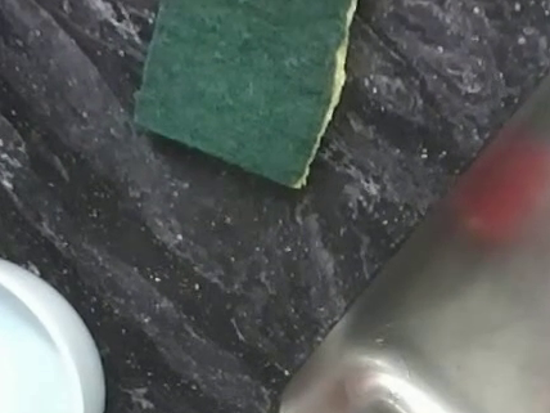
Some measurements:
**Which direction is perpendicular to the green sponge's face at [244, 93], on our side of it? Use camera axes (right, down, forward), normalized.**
x=-0.34, y=0.08, z=-0.94

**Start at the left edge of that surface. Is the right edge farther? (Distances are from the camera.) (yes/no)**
no

